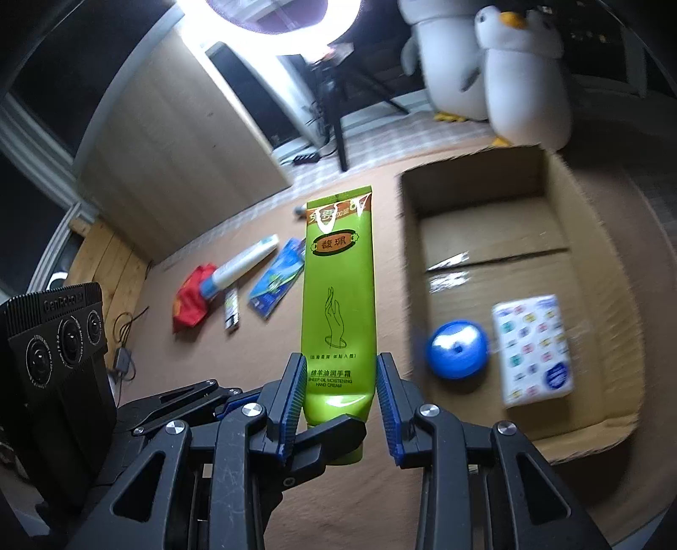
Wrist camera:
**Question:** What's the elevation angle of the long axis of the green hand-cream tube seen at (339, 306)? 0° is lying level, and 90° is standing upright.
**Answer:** 8 deg

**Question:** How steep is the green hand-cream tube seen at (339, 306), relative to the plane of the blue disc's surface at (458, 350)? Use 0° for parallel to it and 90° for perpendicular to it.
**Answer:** 11 deg

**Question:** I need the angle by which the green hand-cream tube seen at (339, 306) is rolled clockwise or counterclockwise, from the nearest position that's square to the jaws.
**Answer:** counterclockwise by 1 deg

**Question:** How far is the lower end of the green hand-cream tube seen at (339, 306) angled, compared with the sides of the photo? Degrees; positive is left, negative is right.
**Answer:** 0

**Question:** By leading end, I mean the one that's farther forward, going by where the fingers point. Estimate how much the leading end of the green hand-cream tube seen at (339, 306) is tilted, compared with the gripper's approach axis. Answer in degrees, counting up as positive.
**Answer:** 56

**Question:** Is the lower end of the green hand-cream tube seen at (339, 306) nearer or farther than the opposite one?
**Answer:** nearer

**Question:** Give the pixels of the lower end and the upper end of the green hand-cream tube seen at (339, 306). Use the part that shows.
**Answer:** (340, 426) and (339, 185)

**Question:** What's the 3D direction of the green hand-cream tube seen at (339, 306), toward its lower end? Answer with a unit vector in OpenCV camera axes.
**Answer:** x=0.00, y=0.92, z=-0.38

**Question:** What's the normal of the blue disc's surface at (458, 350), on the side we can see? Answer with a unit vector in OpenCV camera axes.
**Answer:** x=-0.50, y=-0.51, z=-0.71

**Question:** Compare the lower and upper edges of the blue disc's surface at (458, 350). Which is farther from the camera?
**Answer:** upper

